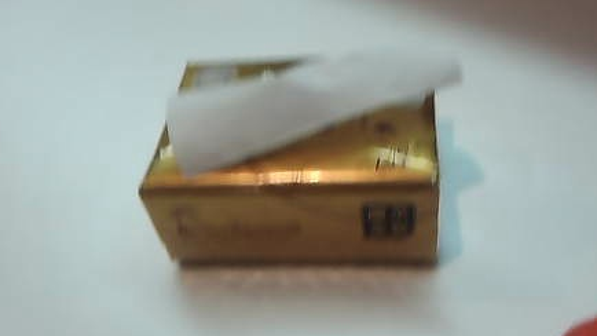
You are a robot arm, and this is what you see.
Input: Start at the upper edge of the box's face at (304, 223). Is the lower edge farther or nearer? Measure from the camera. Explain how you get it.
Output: Normal (right, down, forward): (-0.10, 0.69, -0.71)
Result: farther
